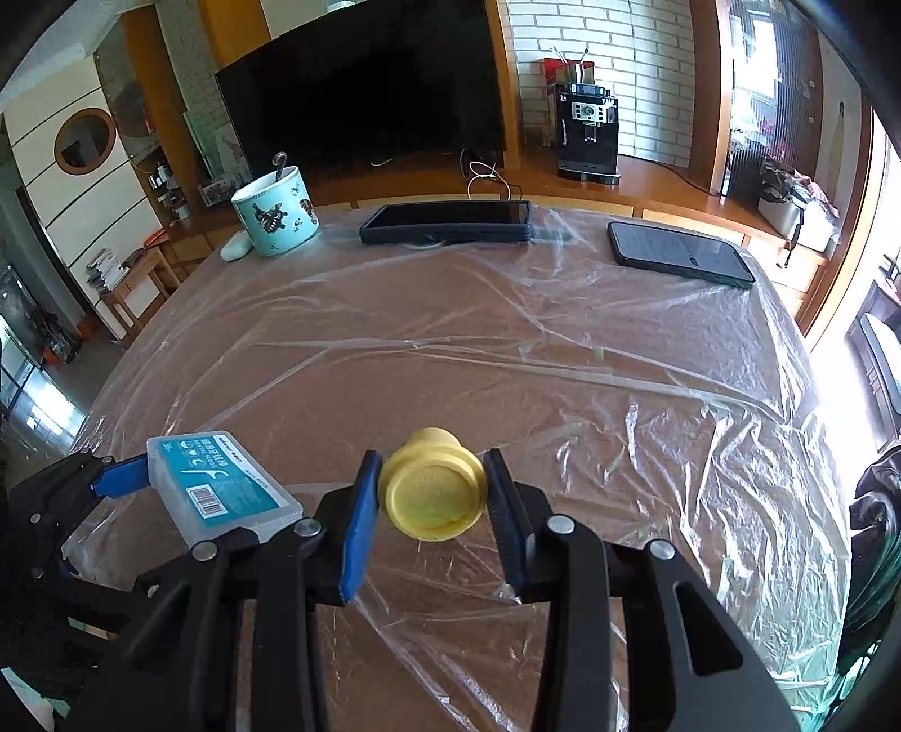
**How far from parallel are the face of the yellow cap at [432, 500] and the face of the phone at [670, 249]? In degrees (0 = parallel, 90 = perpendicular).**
47°.

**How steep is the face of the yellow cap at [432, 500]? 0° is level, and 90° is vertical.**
46°.

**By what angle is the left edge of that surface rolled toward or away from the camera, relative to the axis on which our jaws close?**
1° away from the camera.

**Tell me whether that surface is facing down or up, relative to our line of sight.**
Down.

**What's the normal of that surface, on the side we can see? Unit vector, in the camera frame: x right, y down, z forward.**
[0.04, 0.10, -0.99]

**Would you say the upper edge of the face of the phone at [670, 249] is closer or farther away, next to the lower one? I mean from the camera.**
Farther away.

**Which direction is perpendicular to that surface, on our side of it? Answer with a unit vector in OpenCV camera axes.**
[-0.13, -0.64, -0.76]

